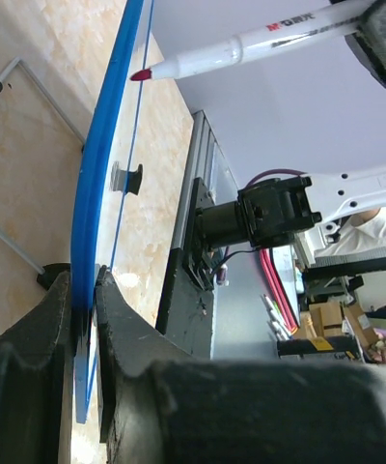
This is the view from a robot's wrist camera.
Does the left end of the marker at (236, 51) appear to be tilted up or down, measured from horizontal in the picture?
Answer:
down
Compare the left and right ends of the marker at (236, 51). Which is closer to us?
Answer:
the left end
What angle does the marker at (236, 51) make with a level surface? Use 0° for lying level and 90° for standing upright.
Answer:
60°
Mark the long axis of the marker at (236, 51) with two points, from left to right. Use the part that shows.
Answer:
(131, 81) and (372, 10)
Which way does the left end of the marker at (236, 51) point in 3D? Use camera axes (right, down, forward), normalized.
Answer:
(-0.95, 0.25, -0.18)
